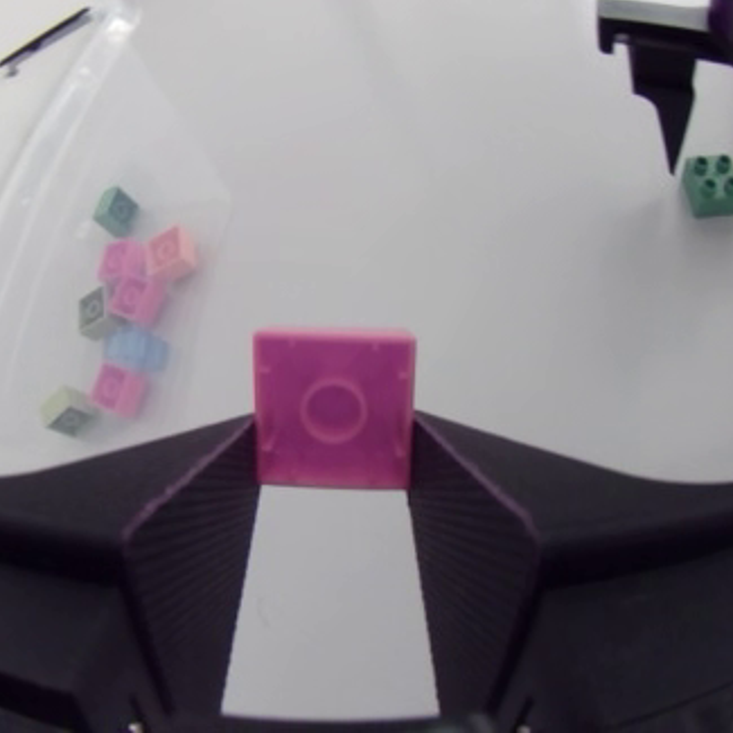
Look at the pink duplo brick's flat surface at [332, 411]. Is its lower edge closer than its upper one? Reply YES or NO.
NO
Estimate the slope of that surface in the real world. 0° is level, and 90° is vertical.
34°
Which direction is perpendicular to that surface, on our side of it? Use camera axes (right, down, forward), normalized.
[0.04, 0.18, -0.98]
